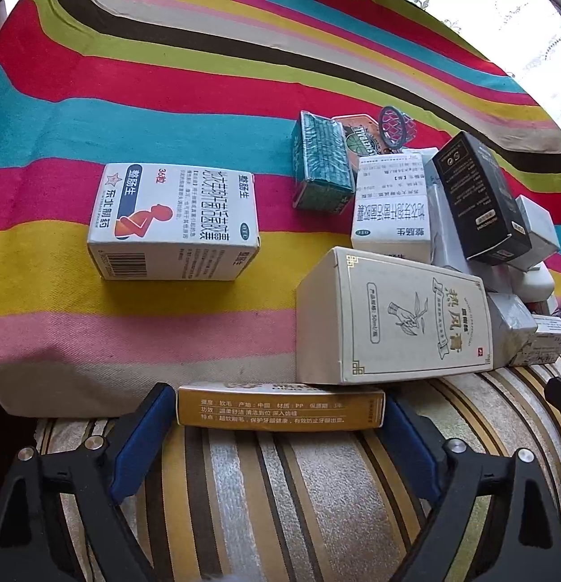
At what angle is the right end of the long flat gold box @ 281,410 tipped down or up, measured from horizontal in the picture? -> Down by 3 degrees
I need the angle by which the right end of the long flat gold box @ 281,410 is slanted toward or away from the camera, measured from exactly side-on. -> Away from the camera by 6 degrees
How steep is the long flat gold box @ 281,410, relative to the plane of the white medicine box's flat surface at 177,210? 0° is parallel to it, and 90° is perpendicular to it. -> 19 degrees
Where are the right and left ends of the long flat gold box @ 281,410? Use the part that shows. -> 386,410 and 176,401
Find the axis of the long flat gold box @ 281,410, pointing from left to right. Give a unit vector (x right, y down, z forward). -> [1.00, 0.07, 0.05]
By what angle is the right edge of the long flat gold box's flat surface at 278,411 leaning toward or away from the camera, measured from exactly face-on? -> Away from the camera by 3 degrees
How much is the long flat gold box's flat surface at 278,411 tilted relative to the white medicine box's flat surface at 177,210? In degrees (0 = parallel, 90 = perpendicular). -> 23 degrees
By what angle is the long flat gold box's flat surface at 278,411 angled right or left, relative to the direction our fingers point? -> Right by 2 degrees
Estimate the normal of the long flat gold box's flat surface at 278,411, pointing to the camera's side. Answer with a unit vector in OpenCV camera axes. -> [0.07, -0.14, -0.99]
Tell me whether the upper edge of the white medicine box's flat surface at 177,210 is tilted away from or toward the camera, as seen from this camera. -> Away from the camera
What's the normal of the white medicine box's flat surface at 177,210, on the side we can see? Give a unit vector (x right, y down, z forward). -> [0.40, -0.30, -0.87]
